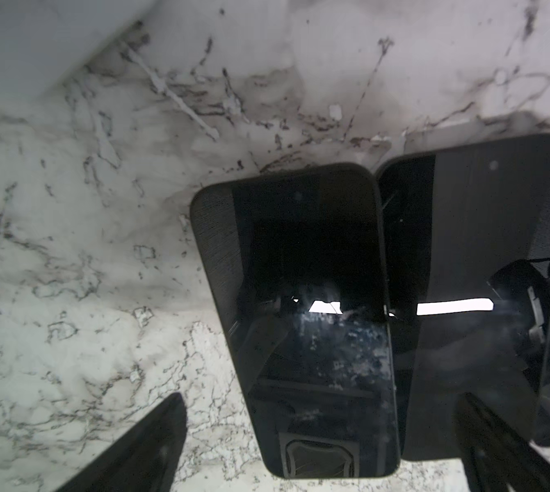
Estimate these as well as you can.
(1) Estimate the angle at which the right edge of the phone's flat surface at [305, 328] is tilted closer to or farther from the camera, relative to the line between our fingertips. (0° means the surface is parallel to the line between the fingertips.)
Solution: 1 degree closer
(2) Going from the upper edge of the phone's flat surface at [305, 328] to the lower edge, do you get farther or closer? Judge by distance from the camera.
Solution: farther
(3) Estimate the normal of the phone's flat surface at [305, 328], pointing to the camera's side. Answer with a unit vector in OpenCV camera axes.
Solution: [-0.15, 0.33, -0.93]
